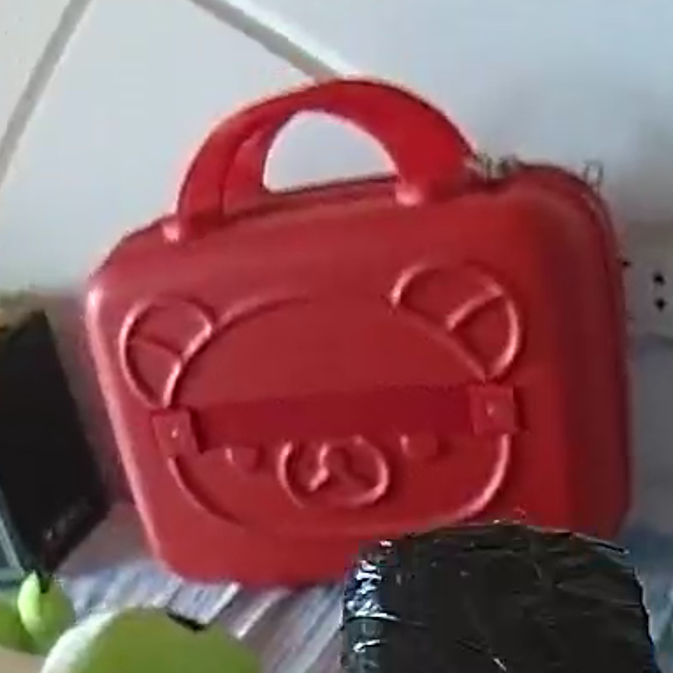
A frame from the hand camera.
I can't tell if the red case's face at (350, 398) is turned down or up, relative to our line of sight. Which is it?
down
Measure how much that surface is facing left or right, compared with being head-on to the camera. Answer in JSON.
{"direction": "left", "degrees": 19}
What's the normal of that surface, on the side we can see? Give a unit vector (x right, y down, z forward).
x=-0.32, y=0.30, z=-0.90
